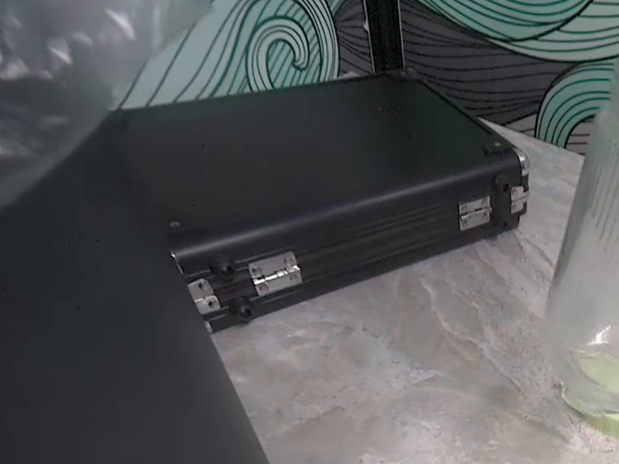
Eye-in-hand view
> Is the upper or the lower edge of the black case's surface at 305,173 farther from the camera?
The upper edge.
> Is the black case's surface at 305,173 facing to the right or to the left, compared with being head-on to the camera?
Left.
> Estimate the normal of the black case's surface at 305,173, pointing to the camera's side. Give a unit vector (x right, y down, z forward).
(-0.19, -0.84, -0.50)
